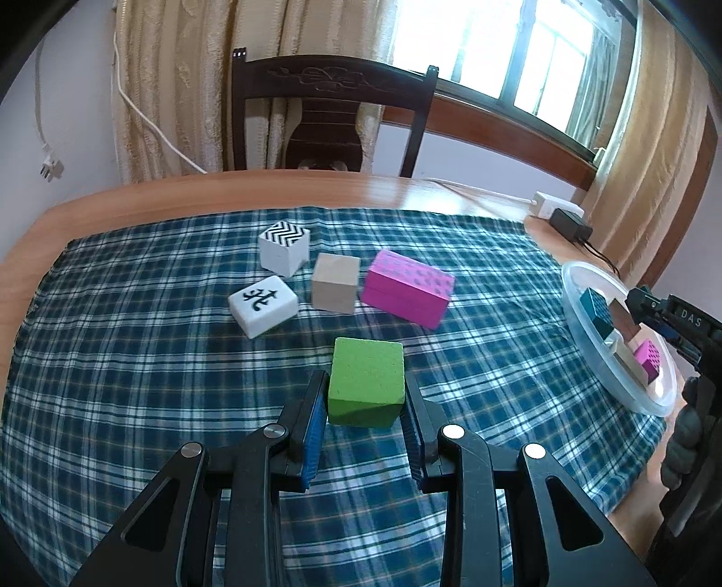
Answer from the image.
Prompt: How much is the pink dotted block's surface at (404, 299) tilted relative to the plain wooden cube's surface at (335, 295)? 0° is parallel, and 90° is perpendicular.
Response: 18 deg.

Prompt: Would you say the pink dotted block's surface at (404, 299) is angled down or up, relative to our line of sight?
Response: Down.

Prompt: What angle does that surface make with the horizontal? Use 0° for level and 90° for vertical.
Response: 88 deg.

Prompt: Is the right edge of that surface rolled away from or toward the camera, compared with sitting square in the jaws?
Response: Toward the camera.

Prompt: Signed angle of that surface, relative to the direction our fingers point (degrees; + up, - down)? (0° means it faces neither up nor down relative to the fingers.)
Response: -26

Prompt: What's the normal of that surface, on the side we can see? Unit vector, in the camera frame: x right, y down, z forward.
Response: [-0.35, 0.58, -0.74]

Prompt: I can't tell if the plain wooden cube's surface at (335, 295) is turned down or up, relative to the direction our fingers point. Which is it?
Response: Down.

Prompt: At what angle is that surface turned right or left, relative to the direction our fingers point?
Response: Left by 4 deg.

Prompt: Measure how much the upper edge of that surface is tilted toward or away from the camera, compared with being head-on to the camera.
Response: Toward the camera by 45 deg.

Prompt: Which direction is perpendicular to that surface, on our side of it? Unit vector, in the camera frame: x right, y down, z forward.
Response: [-0.05, 0.70, -0.71]

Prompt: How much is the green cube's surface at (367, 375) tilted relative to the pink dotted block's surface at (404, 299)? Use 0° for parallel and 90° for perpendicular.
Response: 86 deg.

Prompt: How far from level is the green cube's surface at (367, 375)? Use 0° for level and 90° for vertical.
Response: 4 deg.

